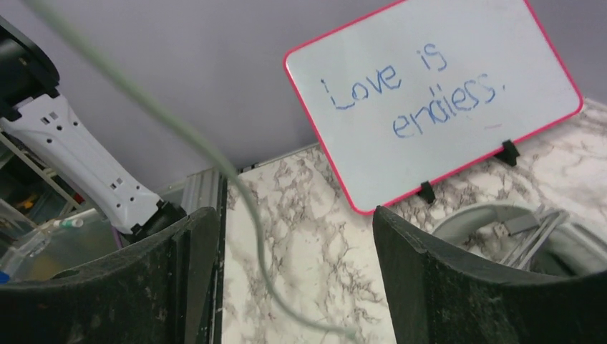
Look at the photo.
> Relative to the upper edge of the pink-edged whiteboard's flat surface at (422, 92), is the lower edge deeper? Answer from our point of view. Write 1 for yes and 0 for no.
0
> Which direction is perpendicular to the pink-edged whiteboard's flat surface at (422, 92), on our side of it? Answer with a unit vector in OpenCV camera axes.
x=-0.02, y=-0.09, z=-1.00
